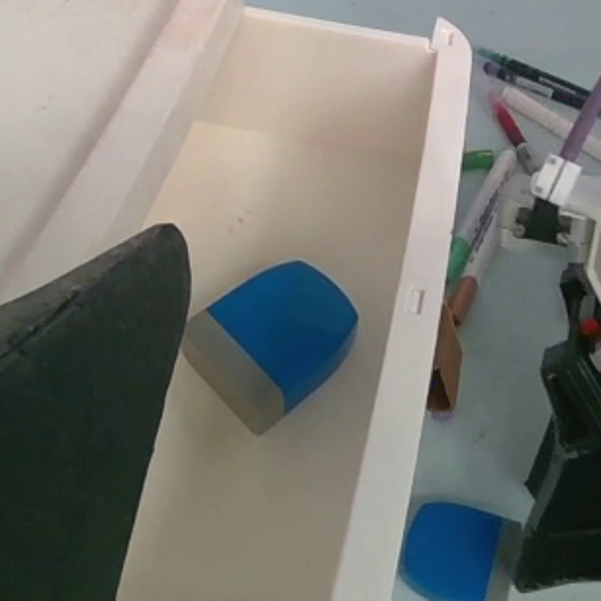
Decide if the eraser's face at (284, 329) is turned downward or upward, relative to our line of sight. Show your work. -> Normal (right, down, forward): x=0.18, y=-0.56, z=-0.81
Result: upward
